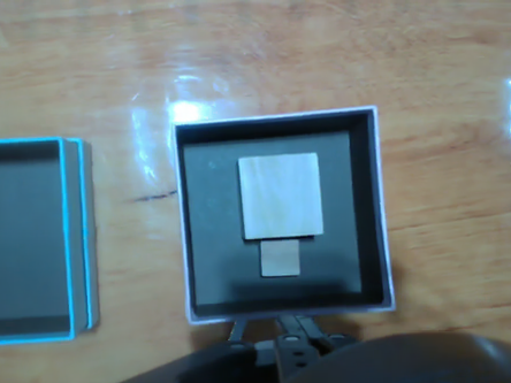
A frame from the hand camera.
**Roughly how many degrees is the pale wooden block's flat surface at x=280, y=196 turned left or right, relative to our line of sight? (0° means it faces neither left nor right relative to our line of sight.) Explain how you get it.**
Normal (right, down, forward): x=0.02, y=0.02, z=-1.00
Result: Right by 4°.

